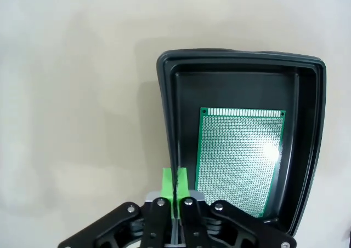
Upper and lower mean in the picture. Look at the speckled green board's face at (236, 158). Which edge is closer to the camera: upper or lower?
Upper
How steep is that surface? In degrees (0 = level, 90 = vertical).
1°
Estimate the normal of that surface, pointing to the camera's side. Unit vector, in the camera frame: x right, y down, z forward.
(0.05, 0.23, -0.97)
